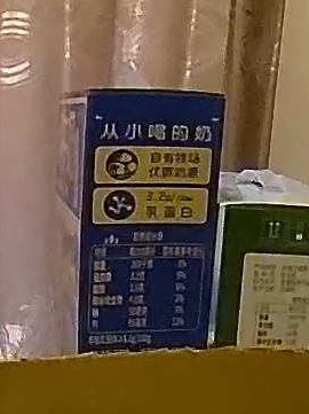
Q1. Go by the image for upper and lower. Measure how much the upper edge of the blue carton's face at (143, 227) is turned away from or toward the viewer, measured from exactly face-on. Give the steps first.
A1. Normal (right, down, forward): (0.17, 0.11, -0.98)
Result: toward the viewer by 8°

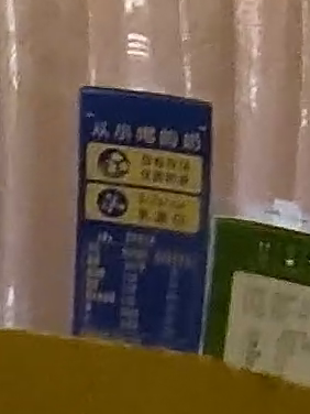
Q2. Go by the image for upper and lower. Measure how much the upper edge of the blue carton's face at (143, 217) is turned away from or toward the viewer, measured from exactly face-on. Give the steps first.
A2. Normal (right, down, forward): (-0.06, 0.06, -1.00)
Result: toward the viewer by 4°

